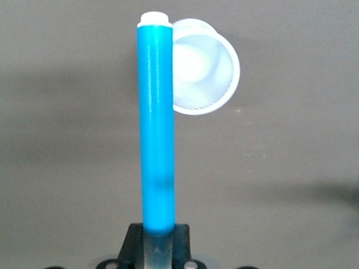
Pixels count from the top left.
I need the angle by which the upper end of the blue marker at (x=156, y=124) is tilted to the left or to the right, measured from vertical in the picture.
1° left.
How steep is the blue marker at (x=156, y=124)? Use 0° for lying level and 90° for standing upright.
12°.
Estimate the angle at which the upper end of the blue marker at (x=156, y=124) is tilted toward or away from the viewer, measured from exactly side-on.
12° toward.
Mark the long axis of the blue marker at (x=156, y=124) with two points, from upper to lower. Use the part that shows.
(x=155, y=12) and (x=158, y=234)
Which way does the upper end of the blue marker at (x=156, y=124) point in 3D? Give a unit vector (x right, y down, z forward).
[0.00, -0.98, -0.22]
